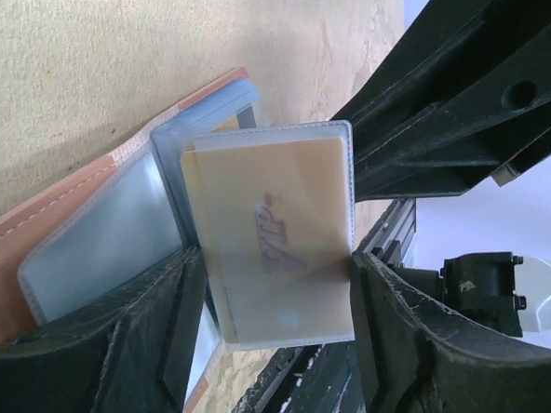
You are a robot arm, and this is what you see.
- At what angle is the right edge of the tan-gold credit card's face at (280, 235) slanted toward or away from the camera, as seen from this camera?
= 1° toward.
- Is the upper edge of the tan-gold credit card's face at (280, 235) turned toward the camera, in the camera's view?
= Yep.
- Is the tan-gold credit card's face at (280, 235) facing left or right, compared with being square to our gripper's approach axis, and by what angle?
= 1° right.
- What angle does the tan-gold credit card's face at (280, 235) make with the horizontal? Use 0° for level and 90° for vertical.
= 66°.
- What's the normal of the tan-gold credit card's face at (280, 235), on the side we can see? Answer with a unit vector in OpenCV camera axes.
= [-0.03, 0.41, -0.91]
